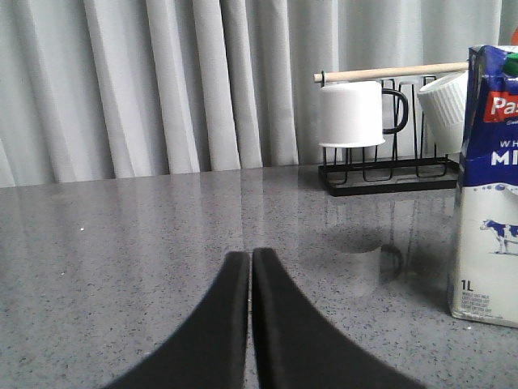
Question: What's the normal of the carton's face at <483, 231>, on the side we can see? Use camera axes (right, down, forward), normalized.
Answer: x=-0.35, y=0.29, z=-0.89

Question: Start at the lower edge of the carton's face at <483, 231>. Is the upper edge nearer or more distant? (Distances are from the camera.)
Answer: Nearer.

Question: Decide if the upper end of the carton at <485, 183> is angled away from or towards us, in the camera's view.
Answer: Towards.

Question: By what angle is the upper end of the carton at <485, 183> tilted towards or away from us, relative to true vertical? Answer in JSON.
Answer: {"direction": "away", "degrees": 2}

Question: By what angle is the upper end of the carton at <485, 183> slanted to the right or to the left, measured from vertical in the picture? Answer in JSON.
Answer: {"direction": "right", "degrees": 3}

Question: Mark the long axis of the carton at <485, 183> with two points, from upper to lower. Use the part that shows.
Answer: <492, 45> and <479, 321>

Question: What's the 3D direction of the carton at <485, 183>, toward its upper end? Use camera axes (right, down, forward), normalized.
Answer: x=-0.09, y=-0.95, z=-0.28

